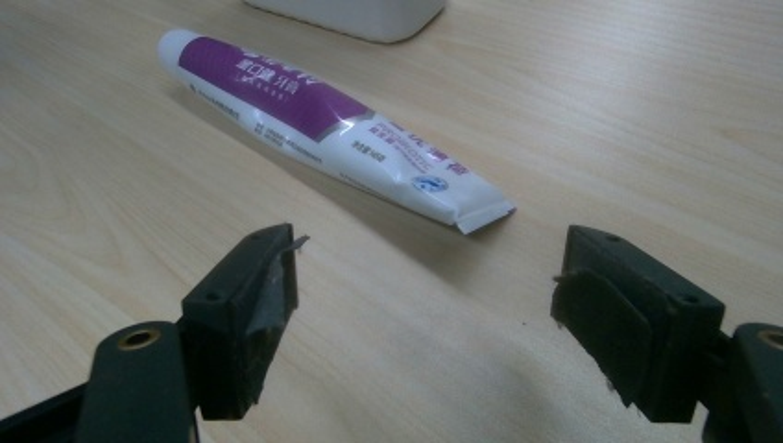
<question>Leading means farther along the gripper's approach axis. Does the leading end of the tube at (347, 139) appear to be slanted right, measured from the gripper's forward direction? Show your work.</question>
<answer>Ends: left (159, 41); right (506, 223)
Axis, right to left (right, down, forward): x=-0.79, y=-0.47, z=0.40
Fingers: x=-0.01, y=-0.31, z=0.95
Result: No</answer>
